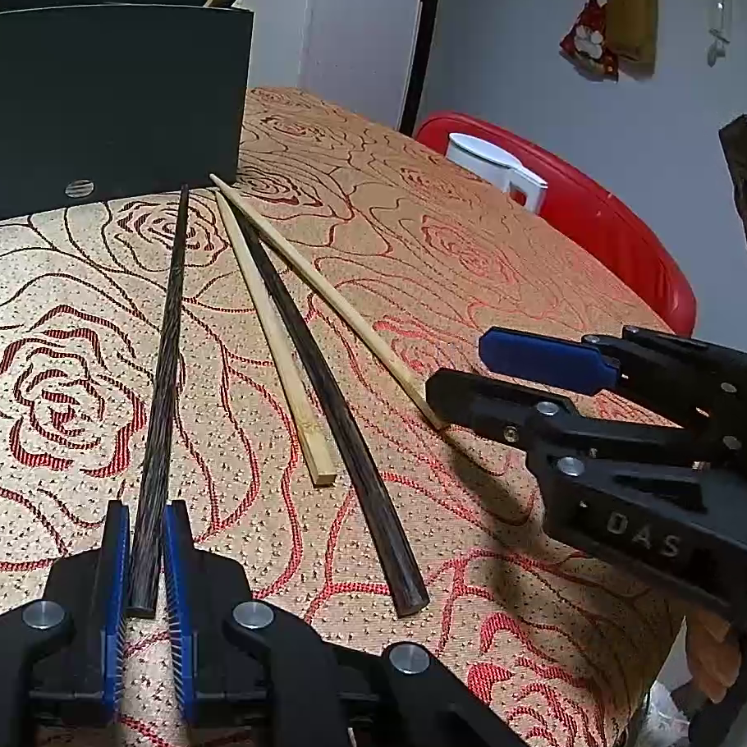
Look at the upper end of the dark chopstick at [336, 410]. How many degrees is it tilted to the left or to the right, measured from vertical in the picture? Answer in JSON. {"direction": "left", "degrees": 24}
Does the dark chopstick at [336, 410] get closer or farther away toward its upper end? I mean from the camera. Farther away.
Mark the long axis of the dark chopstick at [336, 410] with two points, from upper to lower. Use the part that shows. [236, 215] and [415, 613]
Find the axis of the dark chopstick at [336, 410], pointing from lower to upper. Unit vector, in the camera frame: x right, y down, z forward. [-0.40, -0.69, 0.60]
